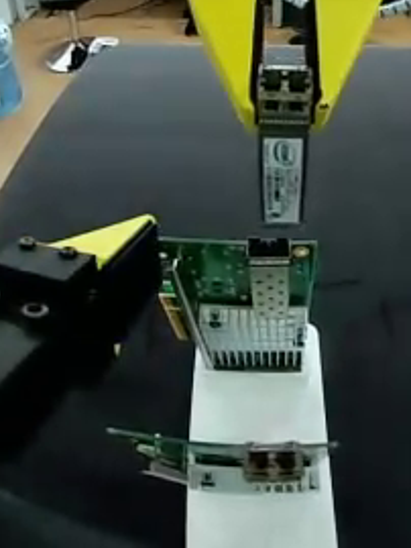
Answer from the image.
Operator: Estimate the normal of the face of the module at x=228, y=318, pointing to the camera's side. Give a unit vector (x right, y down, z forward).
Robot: [-0.11, 0.82, -0.57]
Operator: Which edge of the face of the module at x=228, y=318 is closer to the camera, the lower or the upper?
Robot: upper
